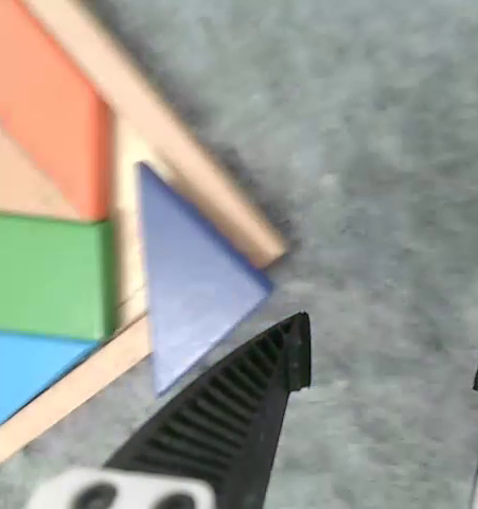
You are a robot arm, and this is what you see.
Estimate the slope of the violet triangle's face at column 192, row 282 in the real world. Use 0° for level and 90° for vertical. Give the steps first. Normal (right, down, forward): x=-0.28, y=0.12, z=-0.95
Up: x=-0.26, y=0.23, z=-0.94
Result: 6°
